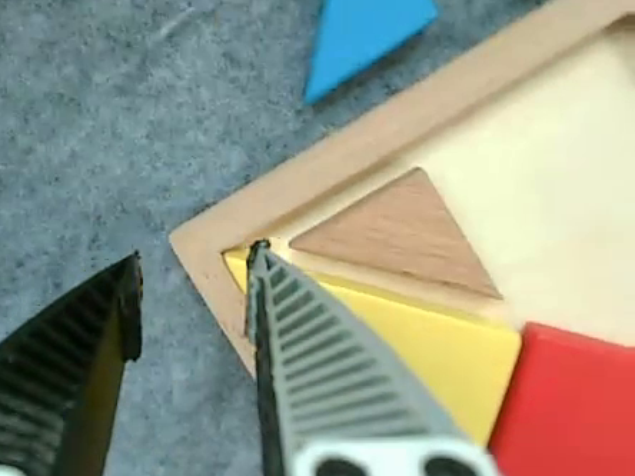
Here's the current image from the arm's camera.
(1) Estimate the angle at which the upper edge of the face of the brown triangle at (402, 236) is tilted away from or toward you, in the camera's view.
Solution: 13 degrees toward
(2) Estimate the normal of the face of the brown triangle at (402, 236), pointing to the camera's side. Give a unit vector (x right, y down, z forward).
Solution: [0.02, 0.22, -0.98]
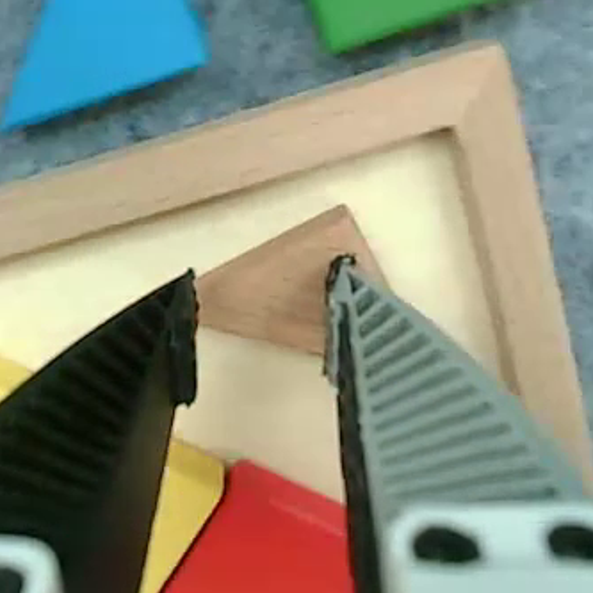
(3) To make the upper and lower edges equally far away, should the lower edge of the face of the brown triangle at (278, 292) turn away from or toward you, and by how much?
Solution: Turn it 24 degrees toward me
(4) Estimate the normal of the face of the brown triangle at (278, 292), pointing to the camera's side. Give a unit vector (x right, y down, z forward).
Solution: [-0.05, 0.41, -0.91]
